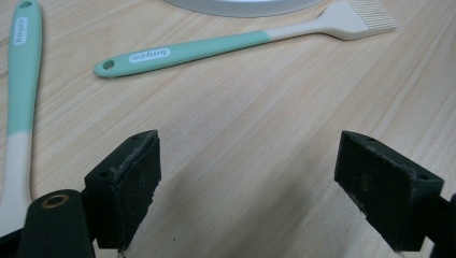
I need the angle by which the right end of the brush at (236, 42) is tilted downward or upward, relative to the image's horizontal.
11 degrees upward
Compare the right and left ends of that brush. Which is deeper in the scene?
the right end
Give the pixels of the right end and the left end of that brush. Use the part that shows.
(398, 10) and (94, 71)
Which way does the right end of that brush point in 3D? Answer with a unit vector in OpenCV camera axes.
(0.95, -0.25, 0.16)
